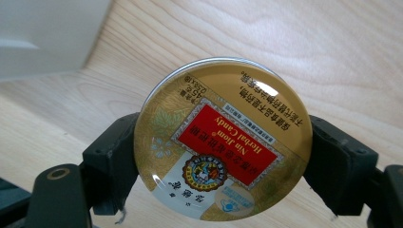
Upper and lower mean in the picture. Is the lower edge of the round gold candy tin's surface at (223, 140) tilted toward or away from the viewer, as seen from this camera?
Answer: away from the viewer
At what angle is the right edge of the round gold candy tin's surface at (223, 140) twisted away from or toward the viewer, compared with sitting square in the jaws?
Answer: toward the viewer by 1°
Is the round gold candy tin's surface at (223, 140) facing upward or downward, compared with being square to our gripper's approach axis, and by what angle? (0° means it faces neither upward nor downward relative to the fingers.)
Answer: upward by 3°
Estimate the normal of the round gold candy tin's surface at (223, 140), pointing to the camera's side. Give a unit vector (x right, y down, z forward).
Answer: x=-0.01, y=0.26, z=-0.97
